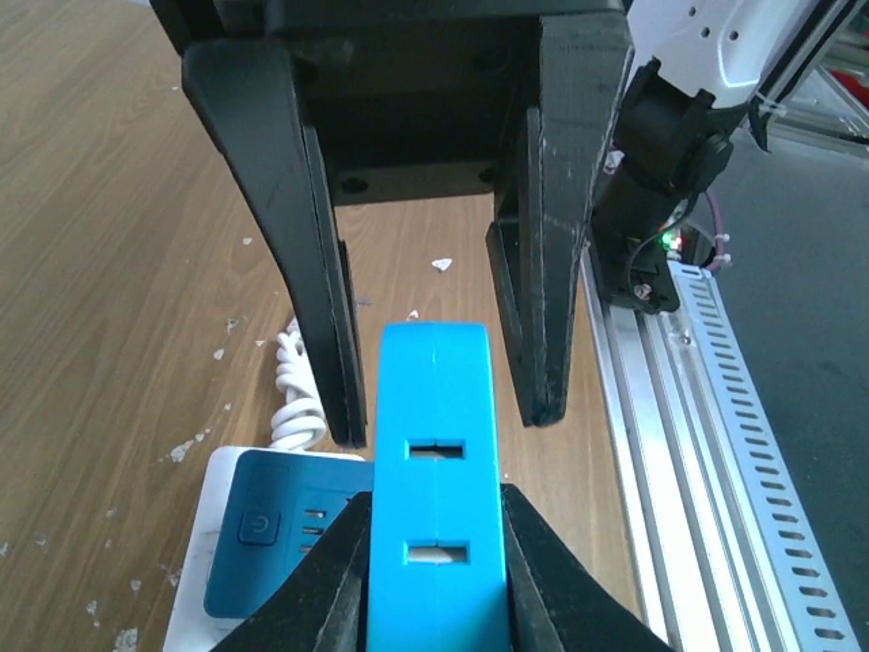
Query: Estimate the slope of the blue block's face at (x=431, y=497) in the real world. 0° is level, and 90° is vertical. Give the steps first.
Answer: Normal (right, down, forward): [0.02, -0.43, -0.90]
Up: [0.21, -0.63, -0.75]
Result: 18 degrees
